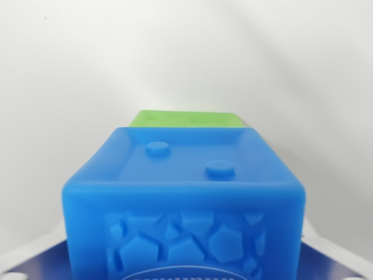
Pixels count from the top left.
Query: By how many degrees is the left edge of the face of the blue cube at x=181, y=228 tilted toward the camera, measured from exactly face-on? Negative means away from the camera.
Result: 0
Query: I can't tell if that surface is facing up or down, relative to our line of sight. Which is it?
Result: down
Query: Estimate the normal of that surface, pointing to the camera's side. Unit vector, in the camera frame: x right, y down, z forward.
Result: x=0.01, y=0.28, z=-0.96
